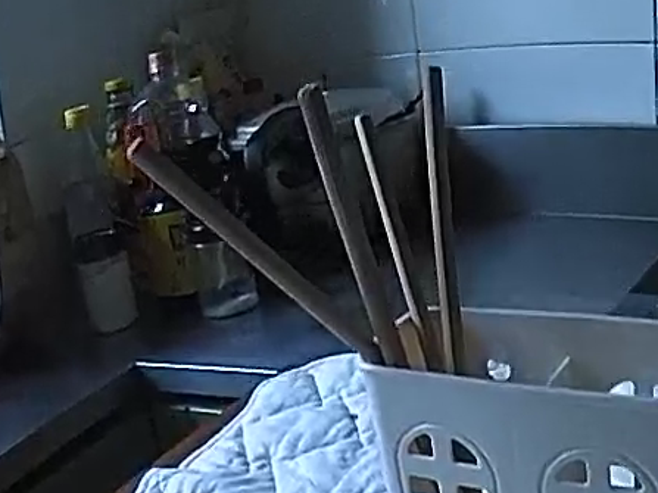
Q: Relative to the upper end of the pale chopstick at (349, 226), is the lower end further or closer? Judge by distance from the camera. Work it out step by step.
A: Ends: lower (397, 367); upper (305, 85)
Axis, upper to lower (right, down, forward): (0.32, 0.90, 0.28)
Result: Further
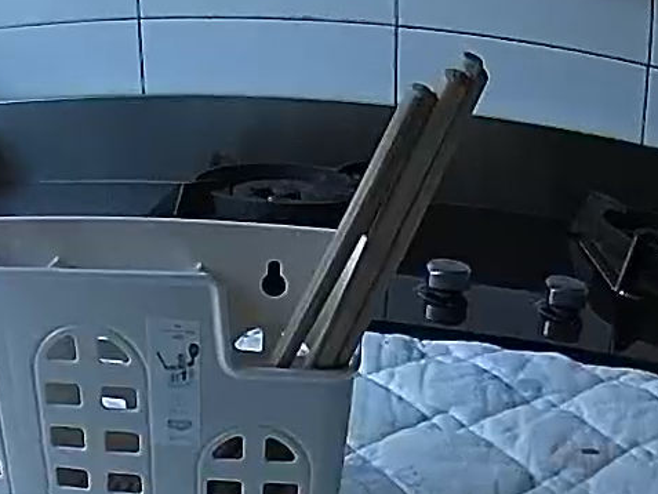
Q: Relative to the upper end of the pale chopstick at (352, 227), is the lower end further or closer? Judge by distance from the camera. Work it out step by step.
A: Ends: lower (275, 369); upper (427, 87)
Axis, upper to lower (right, down, forward): (-0.34, 0.64, 0.69)
Result: Further
